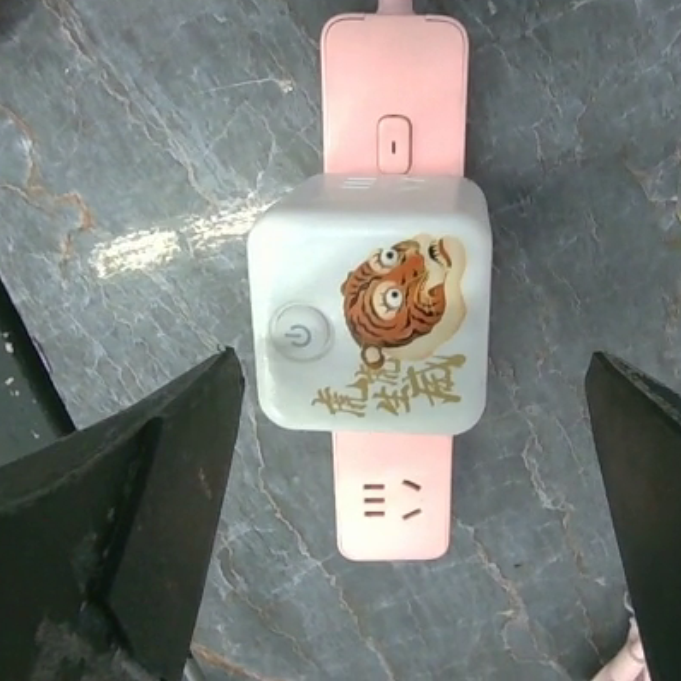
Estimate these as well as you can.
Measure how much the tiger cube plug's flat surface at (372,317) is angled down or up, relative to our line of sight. 21 degrees down
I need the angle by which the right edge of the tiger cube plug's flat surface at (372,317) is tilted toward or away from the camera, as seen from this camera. 8 degrees toward
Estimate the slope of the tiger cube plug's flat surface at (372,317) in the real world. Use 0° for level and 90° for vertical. 6 degrees
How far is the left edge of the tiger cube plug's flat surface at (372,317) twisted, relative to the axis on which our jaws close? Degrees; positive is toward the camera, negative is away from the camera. -3
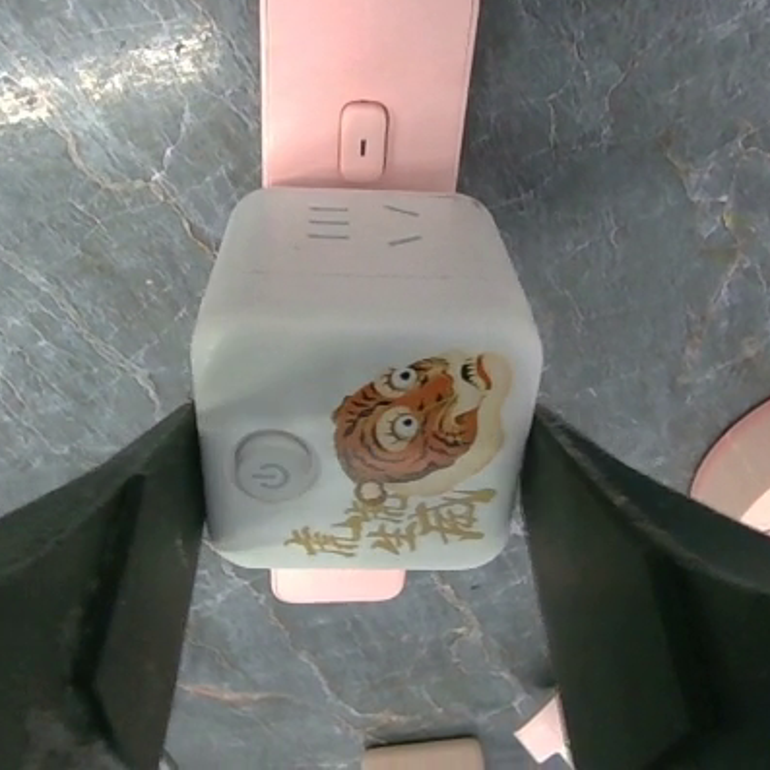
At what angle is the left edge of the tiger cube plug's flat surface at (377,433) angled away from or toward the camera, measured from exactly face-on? 2 degrees toward
